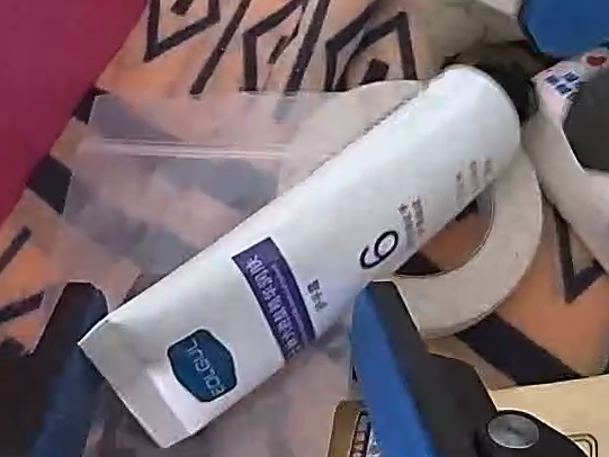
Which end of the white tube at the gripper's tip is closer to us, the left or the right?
The left end
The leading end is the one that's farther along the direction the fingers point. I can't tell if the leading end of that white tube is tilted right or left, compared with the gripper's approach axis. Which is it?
Right
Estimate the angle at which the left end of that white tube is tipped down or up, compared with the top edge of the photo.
Down by 39°
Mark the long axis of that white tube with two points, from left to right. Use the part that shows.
(119,398) and (505,91)
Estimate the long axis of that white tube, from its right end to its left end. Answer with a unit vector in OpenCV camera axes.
x=-0.75, y=0.59, z=-0.30
